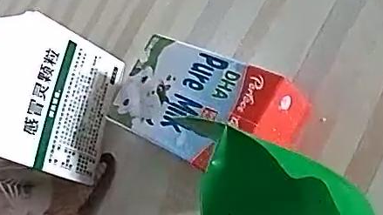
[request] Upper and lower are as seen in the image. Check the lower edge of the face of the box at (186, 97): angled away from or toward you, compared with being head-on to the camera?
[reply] toward me
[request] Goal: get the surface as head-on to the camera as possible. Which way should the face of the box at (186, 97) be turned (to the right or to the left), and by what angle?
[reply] turn it to the right by 37°
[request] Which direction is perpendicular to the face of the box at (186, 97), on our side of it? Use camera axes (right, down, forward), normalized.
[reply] (-0.54, -0.38, -0.75)
